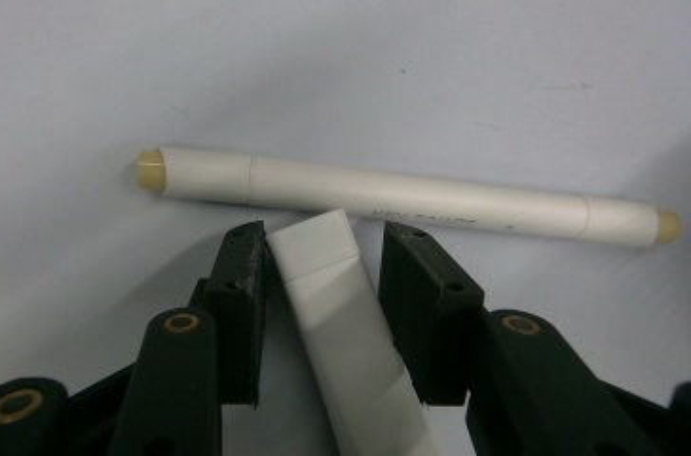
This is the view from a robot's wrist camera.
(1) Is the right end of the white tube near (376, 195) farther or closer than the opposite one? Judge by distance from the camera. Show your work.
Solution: Ends: right (680, 230); left (138, 168)
Axis, left to right (right, down, forward): [0.98, 0.11, 0.19]
Result: farther
